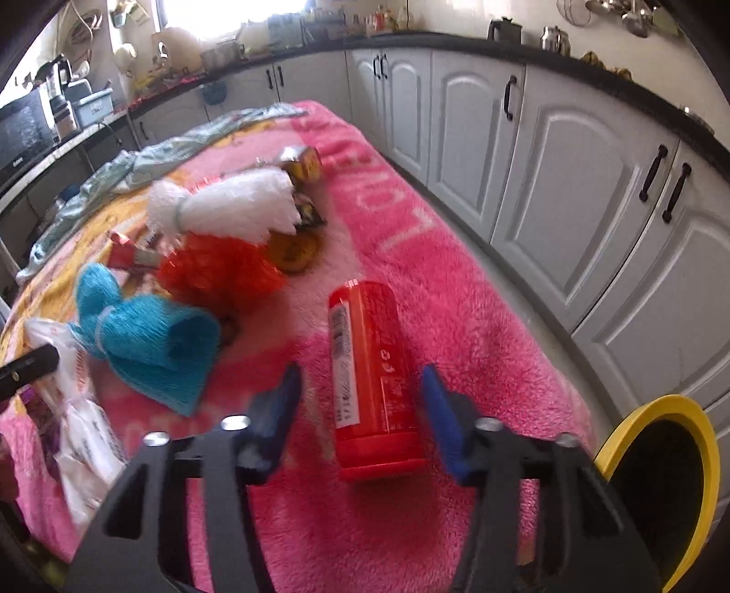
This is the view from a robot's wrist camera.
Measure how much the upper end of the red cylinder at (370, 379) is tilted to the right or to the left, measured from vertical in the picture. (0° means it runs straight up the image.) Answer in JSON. {"direction": "left", "degrees": 8}
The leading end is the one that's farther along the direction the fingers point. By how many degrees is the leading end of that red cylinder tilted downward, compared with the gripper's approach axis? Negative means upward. -39
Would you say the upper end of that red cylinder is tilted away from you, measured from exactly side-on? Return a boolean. true
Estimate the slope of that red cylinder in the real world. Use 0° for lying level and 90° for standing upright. 2 degrees
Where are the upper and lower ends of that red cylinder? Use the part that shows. (356, 280) and (383, 477)
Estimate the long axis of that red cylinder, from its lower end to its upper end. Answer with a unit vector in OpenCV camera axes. (-0.12, -0.80, 0.59)
